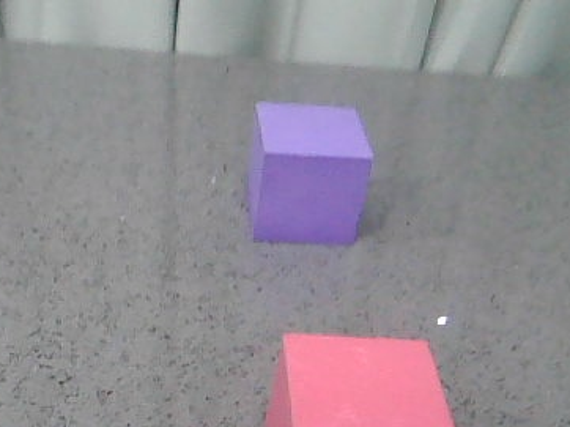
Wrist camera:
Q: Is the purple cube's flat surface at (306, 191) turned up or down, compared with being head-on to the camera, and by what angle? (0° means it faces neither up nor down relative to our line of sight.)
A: 33° down
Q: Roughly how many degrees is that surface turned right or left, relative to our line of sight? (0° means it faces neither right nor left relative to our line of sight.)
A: 6° right
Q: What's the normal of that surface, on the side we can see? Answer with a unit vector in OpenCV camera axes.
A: x=0.07, y=0.56, z=-0.83
